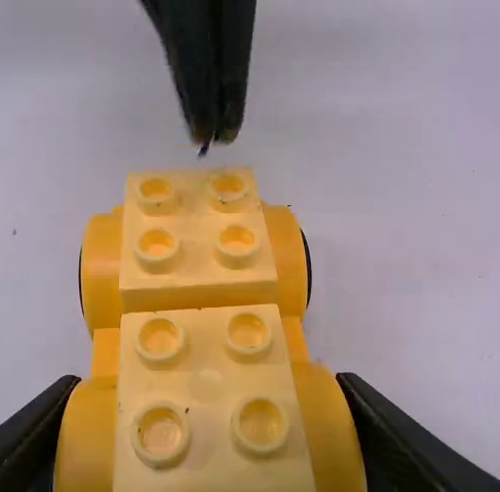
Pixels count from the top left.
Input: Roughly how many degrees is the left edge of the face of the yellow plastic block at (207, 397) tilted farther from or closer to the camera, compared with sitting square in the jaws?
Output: 3 degrees closer to the camera.
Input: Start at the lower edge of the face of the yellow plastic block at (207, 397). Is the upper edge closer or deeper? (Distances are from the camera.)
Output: Deeper.
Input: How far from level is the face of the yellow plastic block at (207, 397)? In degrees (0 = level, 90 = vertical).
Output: 2 degrees.
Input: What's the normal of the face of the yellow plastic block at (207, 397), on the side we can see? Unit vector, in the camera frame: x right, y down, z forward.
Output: (0.12, -0.62, -0.77)
